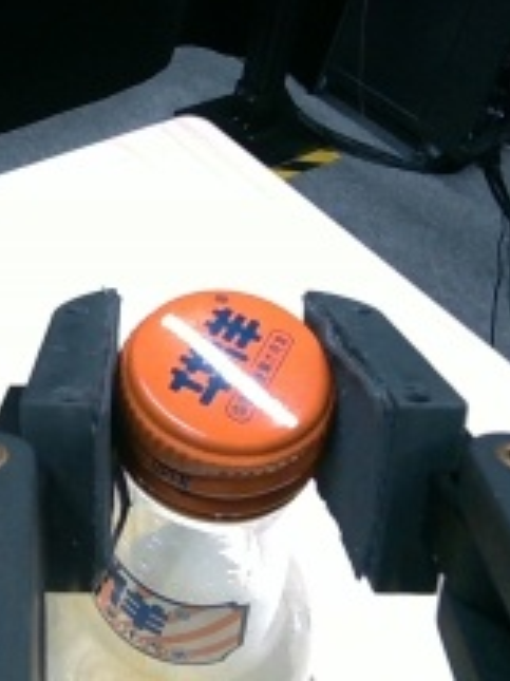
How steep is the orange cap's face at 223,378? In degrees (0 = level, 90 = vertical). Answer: 3 degrees.
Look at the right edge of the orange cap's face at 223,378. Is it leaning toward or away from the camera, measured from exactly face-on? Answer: Away.
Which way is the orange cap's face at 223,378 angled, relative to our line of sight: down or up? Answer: Up.
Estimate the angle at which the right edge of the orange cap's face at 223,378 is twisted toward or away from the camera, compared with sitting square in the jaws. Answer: 2 degrees away.
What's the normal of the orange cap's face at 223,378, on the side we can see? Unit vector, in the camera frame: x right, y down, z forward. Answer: [0.15, -0.64, -0.75]
